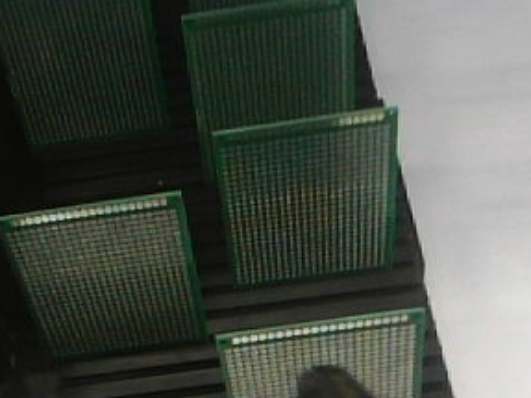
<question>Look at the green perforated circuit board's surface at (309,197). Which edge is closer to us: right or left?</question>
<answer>left</answer>
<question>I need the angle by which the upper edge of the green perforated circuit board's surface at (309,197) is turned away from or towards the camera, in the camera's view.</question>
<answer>towards by 44 degrees</answer>
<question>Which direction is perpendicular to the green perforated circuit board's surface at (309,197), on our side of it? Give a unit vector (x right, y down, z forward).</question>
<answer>x=0.15, y=0.68, z=-0.71</answer>
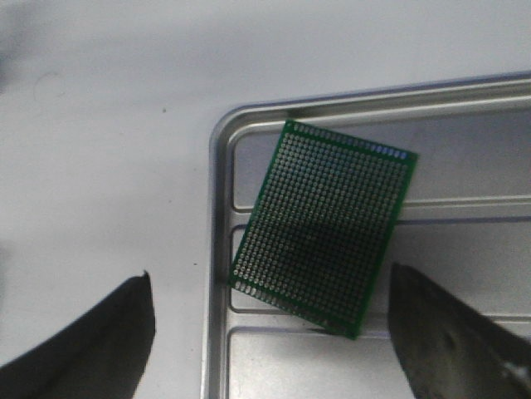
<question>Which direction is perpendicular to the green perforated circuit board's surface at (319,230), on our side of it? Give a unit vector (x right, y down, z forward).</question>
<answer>x=-0.26, y=-0.18, z=-0.95</answer>
